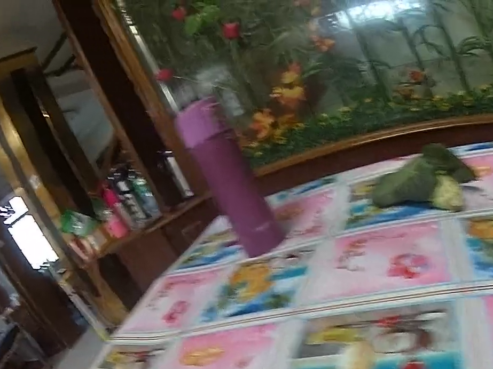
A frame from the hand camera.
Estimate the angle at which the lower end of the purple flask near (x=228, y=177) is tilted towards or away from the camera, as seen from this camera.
8 deg away
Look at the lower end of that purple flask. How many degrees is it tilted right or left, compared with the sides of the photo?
28 deg right
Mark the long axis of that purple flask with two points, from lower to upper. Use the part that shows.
(x=268, y=251) and (x=189, y=104)
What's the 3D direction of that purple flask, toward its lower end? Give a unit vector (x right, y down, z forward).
(0.44, 0.88, 0.18)
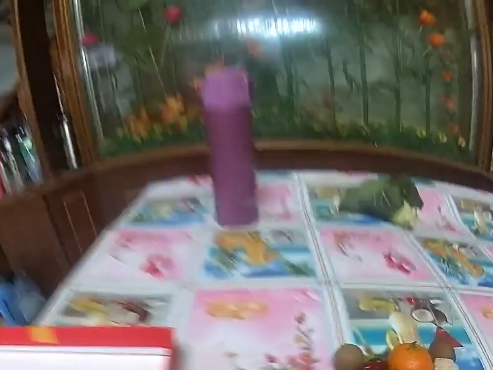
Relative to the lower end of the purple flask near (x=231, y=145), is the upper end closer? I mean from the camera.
yes
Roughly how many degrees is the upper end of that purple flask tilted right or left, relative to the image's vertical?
6 deg left
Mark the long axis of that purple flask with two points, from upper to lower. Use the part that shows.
(x=222, y=67) and (x=239, y=226)
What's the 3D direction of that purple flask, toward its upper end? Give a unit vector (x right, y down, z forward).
(-0.07, -0.95, -0.31)
